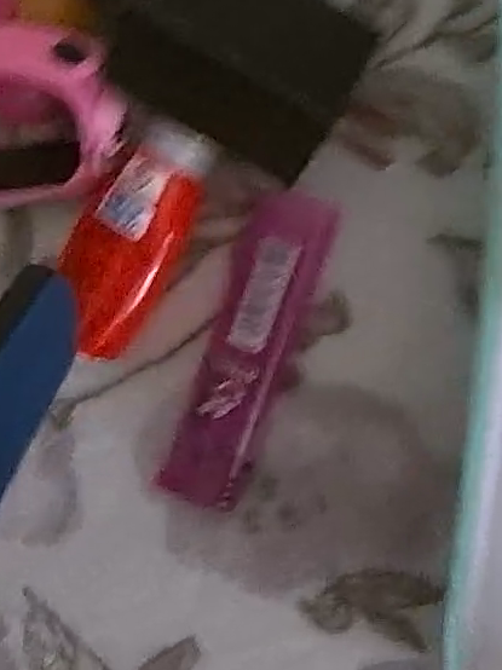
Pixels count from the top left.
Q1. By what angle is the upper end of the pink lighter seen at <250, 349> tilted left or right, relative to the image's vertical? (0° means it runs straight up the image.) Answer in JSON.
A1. {"direction": "right", "degrees": 19}

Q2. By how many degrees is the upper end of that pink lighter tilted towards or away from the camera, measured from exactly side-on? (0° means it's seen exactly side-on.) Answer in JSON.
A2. {"direction": "towards", "degrees": 7}

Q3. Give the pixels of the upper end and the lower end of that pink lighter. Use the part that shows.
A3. <304, 193> and <196, 504>

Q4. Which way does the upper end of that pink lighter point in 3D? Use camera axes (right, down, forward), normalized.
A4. (0.33, -0.94, -0.10)

